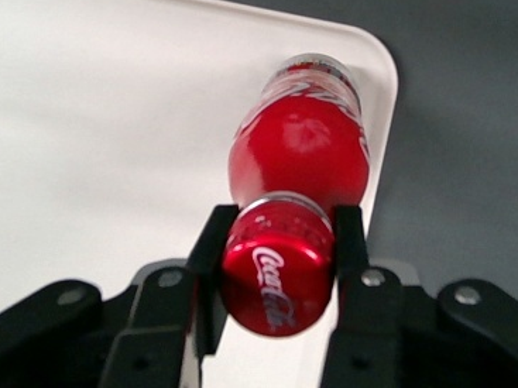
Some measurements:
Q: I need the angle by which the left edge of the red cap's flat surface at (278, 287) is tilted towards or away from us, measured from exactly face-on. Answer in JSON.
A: {"direction": "away", "degrees": 3}
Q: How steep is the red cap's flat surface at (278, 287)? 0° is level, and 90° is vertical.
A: 17 degrees
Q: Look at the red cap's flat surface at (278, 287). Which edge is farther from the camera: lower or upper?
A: The lower edge
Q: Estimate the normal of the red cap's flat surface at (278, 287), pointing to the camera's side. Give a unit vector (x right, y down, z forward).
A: (-0.07, 0.51, -0.86)
